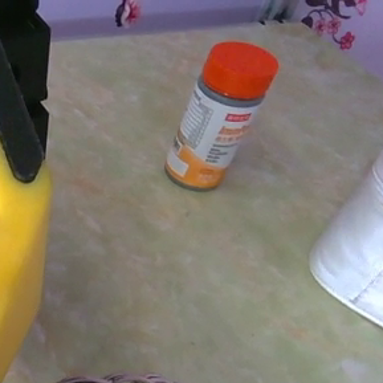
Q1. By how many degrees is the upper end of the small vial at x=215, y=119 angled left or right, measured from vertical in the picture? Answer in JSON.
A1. {"direction": "right", "degrees": 25}

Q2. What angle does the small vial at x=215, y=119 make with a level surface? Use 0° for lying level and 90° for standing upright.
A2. 87 degrees

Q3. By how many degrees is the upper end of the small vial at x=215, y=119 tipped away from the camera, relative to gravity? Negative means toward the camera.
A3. 3

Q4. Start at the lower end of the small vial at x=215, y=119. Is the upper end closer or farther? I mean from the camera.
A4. Closer

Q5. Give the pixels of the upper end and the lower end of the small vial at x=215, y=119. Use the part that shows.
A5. x=250, y=44 and x=184, y=187

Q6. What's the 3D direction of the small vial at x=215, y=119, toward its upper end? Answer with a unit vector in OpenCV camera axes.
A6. (0.33, -0.77, -0.54)

